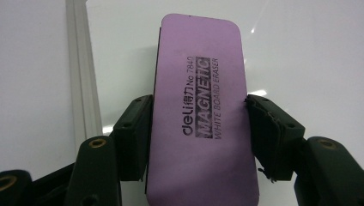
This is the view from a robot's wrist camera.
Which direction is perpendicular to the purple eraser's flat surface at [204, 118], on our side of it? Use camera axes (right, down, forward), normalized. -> x=0.11, y=-0.37, z=-0.92
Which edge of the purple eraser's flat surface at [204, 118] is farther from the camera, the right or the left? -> The right edge
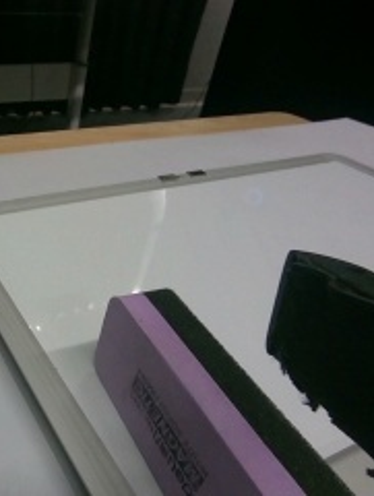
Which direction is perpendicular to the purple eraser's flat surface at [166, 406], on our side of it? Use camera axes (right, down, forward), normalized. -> x=-0.79, y=0.08, z=-0.61
